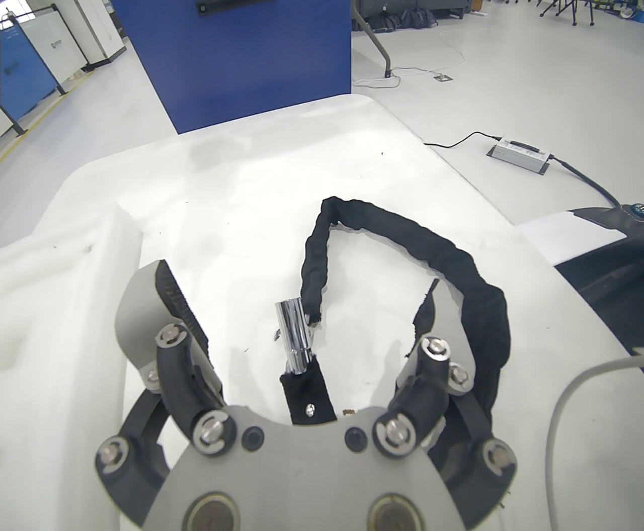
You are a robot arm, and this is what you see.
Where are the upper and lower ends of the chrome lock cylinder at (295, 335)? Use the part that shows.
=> (285, 299) and (305, 372)
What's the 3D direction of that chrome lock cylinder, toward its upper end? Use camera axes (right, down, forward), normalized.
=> (-0.27, -0.95, 0.14)
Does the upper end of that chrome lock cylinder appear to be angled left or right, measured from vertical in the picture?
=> Left.
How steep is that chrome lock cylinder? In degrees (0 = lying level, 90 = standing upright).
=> 29°.
